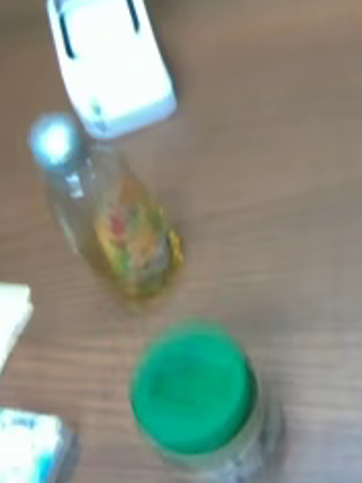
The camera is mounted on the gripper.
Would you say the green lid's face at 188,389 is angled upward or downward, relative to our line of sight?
Up.
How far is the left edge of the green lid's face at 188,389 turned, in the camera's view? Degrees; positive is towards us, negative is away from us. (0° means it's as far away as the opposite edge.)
-19
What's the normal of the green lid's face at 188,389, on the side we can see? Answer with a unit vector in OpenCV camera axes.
(-0.32, -0.51, -0.80)
